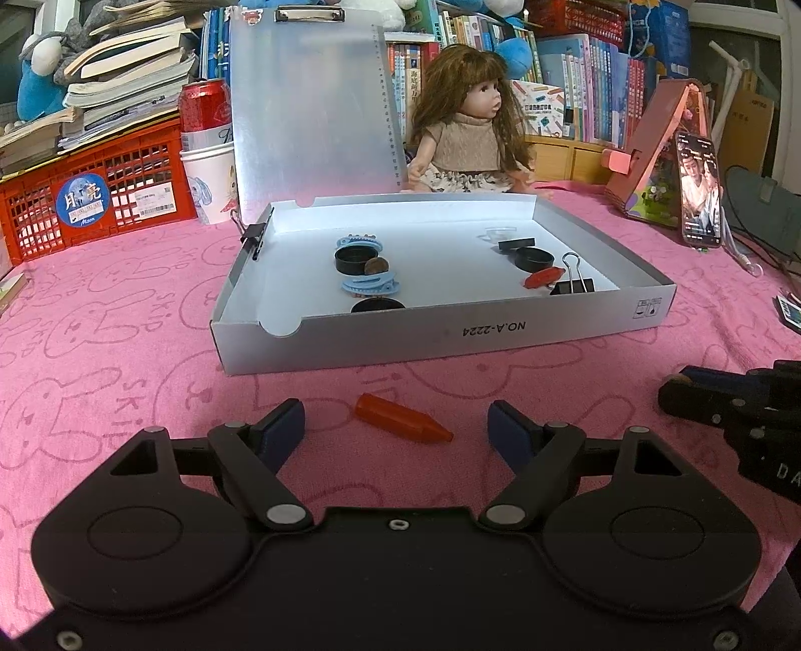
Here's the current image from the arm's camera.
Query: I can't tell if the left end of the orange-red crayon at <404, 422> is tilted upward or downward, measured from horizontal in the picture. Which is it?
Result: Up
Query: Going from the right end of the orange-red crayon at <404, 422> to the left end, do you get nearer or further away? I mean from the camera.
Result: Further away
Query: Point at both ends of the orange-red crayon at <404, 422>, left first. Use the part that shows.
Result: <356, 402> and <451, 440>
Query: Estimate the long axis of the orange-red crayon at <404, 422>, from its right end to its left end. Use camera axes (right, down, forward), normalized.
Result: (-0.90, -0.30, 0.31)
